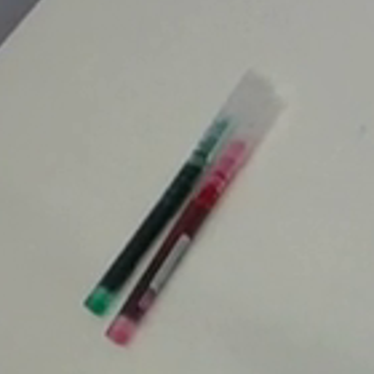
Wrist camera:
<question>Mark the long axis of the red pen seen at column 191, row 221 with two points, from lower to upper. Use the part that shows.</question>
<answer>column 113, row 342 and column 273, row 93</answer>
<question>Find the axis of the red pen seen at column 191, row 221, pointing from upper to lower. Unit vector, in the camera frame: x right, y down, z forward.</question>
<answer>[-0.48, 0.80, -0.37]</answer>
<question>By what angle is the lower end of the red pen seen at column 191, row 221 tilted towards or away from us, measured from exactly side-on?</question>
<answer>21° towards</answer>
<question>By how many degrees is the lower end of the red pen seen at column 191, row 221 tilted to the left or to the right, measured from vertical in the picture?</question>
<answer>33° left</answer>
